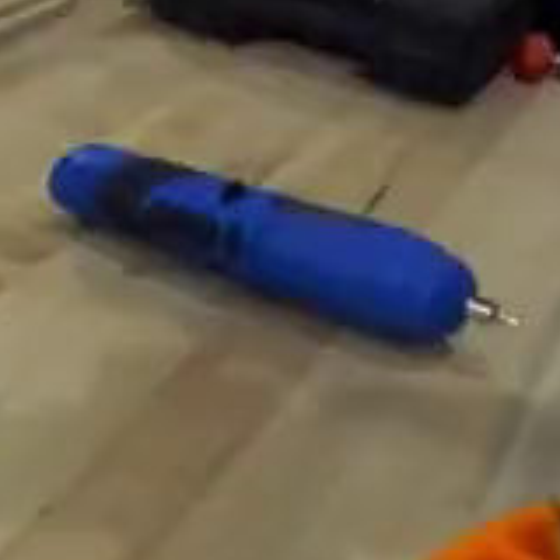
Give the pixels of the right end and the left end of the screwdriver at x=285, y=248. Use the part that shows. x=514, y=327 and x=52, y=167
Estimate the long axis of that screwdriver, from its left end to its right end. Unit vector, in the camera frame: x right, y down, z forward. (0.88, 0.31, -0.35)
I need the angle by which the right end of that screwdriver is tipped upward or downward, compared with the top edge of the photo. 19 degrees downward.
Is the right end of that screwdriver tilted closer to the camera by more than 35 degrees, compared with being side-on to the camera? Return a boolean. False
